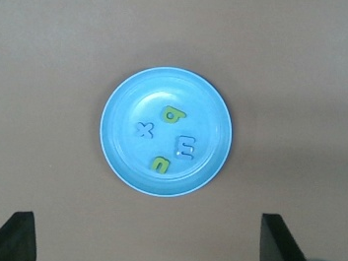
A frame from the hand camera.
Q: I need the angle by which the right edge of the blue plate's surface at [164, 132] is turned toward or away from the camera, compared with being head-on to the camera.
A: 2° toward.
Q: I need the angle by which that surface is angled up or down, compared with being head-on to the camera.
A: 10° down.
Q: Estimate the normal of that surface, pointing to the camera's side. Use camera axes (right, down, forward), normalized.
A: (-0.02, 0.16, -0.99)
